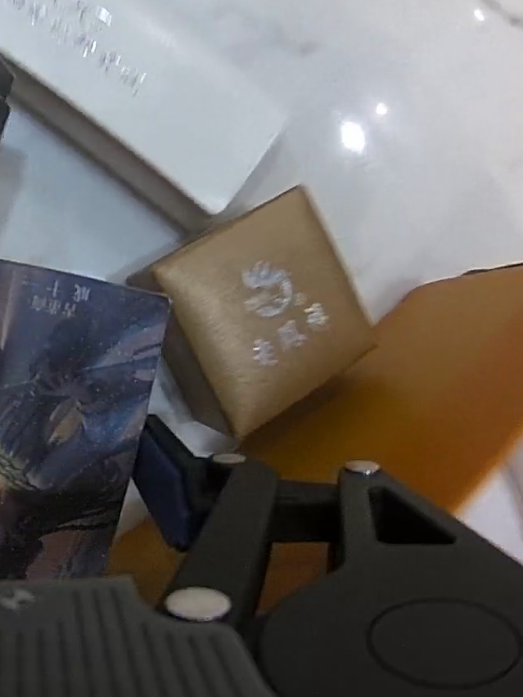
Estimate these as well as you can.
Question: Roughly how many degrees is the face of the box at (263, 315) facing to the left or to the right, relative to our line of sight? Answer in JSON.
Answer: {"direction": "right", "degrees": 22}

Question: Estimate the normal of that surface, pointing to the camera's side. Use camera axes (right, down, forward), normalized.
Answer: [0.38, -0.03, -0.92]

